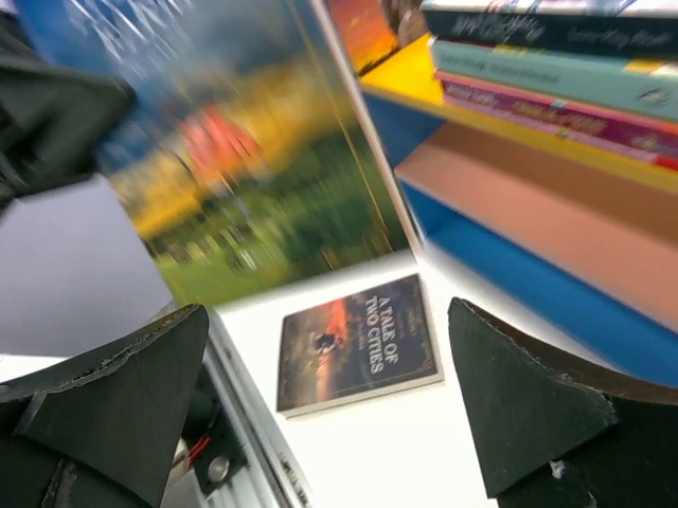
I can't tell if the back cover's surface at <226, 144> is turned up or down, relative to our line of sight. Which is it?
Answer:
Down.
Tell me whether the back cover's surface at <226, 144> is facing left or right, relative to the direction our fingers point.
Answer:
Left.
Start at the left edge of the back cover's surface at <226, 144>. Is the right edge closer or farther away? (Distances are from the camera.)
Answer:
Closer.
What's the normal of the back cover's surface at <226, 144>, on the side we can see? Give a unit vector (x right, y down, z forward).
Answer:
(-0.34, 0.40, -0.85)
